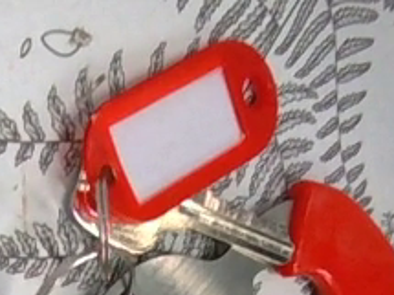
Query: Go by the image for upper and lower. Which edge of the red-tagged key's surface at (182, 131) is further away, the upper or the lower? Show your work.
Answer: Normal (right, down, forward): (0.69, -0.15, -0.71)
Result: upper
